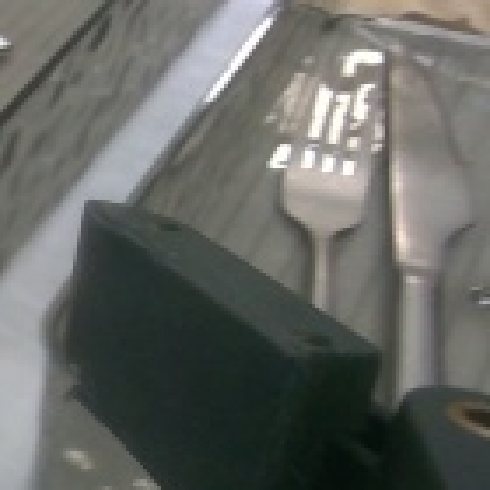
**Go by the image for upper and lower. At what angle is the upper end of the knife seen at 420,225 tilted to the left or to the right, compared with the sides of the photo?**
0°

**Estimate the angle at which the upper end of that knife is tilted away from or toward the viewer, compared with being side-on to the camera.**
away from the viewer by 46°

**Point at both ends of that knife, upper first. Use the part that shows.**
421,52 and 421,401

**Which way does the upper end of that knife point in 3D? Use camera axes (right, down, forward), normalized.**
x=0.12, y=-0.73, z=0.67

